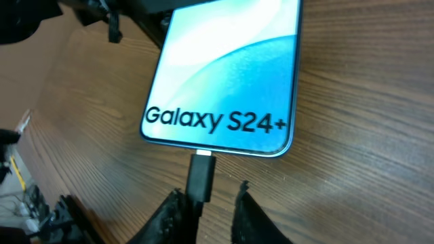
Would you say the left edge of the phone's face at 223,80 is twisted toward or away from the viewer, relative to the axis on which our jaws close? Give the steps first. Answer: Normal (right, down, forward): [-0.30, -0.31, -0.90]
Line between the fingertips: [1.00, 0.01, 0.00]
Result: away from the viewer
